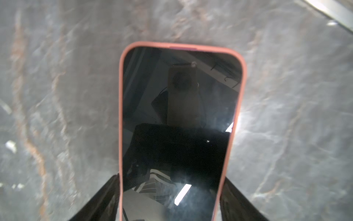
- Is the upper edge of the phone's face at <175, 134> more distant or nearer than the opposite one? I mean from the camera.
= Nearer
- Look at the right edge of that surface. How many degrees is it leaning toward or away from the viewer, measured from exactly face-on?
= Toward the viewer by 4 degrees
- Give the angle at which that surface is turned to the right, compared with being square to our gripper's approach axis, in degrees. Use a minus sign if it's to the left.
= -7
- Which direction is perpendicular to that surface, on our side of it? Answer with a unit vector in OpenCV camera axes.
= (-0.06, 0.19, -0.98)
